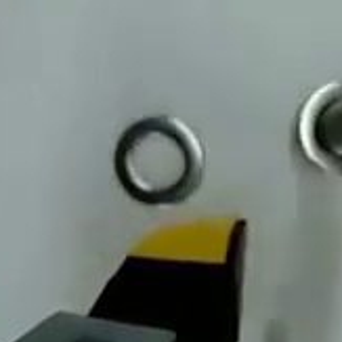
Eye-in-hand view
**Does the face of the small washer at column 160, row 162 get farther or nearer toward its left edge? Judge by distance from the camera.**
Farther

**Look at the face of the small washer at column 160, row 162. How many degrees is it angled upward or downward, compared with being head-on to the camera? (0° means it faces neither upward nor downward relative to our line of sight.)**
1 degree up

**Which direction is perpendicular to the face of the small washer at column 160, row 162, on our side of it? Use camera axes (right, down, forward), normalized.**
x=-0.12, y=0.00, z=-0.99

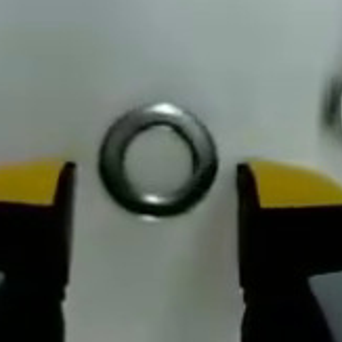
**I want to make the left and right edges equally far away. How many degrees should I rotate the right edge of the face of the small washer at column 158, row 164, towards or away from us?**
Turn it 3 degrees towards us

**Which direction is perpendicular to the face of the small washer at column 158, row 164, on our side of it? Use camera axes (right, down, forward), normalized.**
x=0.08, y=0.11, z=-0.99

